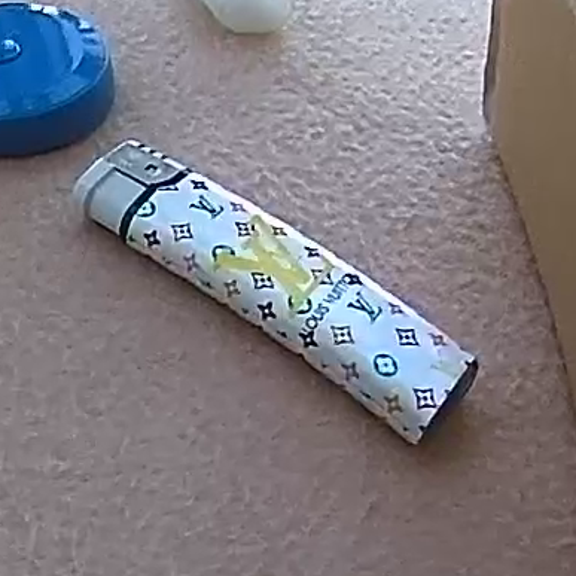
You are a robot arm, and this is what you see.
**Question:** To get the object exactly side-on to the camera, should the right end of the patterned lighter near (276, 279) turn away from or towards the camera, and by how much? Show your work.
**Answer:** Ends: right (450, 420); left (86, 162)
Axis, left to right (right, down, forward): (0.79, 0.51, -0.33)
Result: turn it 21 deg away from the camera

